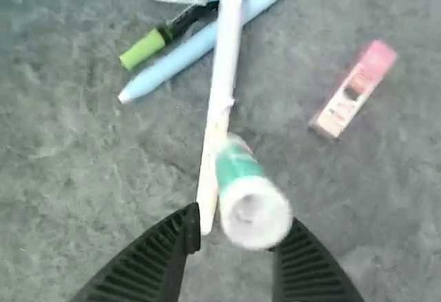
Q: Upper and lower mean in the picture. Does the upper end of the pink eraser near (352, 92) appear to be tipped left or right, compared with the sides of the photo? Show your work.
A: Ends: upper (387, 45); lower (321, 133)
Result: Right.
